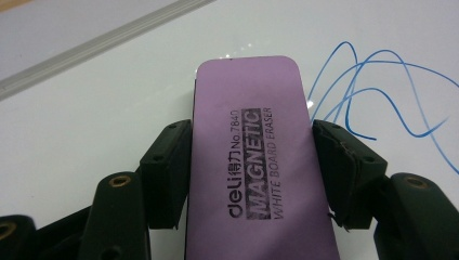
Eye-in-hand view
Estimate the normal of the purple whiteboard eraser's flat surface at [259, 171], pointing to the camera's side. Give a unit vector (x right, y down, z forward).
x=-0.02, y=-0.43, z=-0.90
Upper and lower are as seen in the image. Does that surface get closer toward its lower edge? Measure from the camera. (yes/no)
yes
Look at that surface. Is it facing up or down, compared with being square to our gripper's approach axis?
up
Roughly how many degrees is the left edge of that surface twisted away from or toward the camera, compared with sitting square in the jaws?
1° away from the camera
